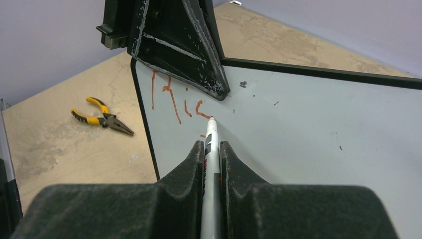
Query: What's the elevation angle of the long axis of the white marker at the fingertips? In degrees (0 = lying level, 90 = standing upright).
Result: 29°
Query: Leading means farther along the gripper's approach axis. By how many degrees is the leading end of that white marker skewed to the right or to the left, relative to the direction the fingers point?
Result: 0°
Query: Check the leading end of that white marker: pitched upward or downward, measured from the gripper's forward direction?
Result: down
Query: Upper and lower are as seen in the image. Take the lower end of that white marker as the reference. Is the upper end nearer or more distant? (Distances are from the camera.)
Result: more distant
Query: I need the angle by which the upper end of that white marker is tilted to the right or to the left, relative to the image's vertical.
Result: 0°
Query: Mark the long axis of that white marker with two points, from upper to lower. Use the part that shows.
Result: (x=212, y=117) and (x=211, y=238)
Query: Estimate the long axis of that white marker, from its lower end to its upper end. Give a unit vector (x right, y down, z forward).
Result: x=0.01, y=-0.37, z=0.93
